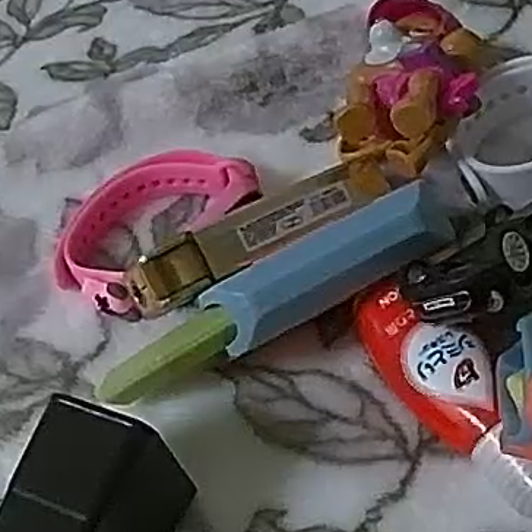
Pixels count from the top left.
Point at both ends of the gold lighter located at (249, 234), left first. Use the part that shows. (133, 296) and (366, 176)
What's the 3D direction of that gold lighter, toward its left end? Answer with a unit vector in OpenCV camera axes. (-0.81, 0.43, -0.40)
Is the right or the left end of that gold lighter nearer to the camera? Left
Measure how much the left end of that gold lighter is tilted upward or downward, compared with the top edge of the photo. 27° down
